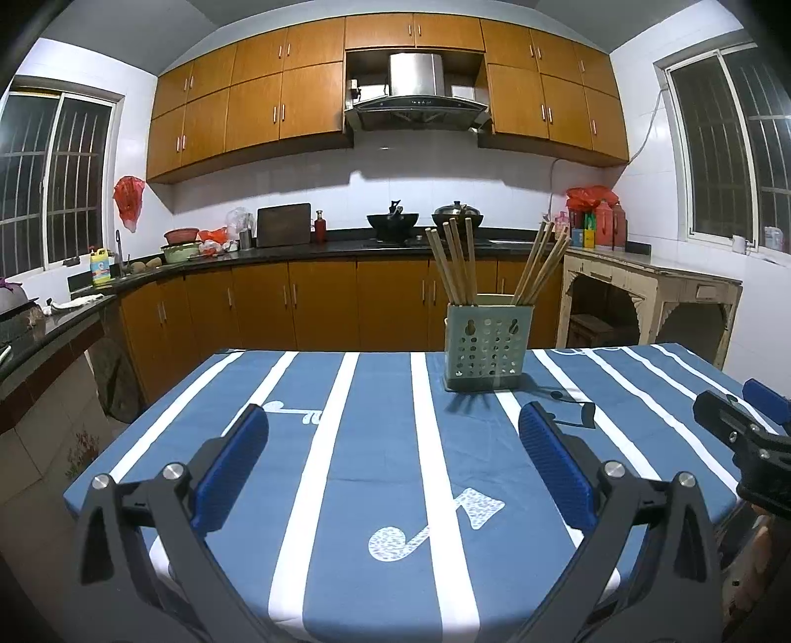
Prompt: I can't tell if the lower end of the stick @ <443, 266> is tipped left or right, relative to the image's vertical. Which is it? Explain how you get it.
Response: Ends: lower <455, 305>; upper <430, 228>
Result: Right.

